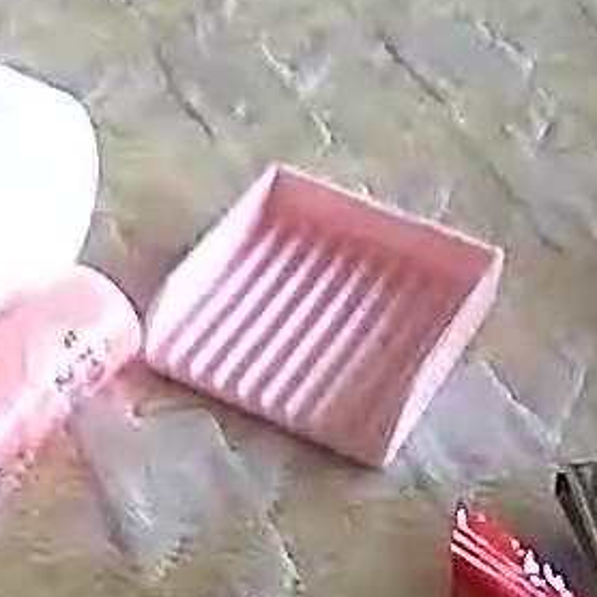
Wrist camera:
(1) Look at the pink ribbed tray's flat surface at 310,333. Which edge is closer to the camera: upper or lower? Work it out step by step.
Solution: Normal (right, down, forward): (0.01, -0.70, -0.72)
Result: Lower
